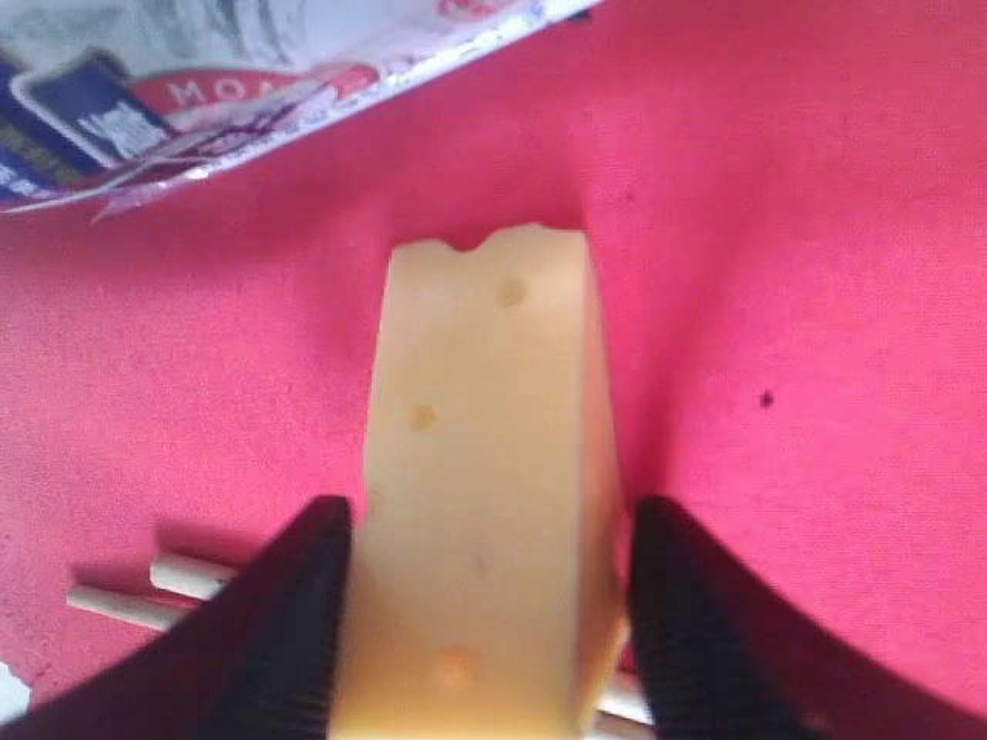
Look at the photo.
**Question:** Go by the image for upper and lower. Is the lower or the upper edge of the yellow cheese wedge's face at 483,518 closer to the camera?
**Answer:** The lower edge.

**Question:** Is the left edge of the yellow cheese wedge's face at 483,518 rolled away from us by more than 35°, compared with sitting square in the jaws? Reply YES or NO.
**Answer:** NO

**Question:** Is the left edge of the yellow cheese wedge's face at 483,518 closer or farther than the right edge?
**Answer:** Farther.

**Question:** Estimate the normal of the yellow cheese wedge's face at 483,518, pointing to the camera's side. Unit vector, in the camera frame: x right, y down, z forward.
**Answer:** x=-0.31, y=-0.32, z=-0.90

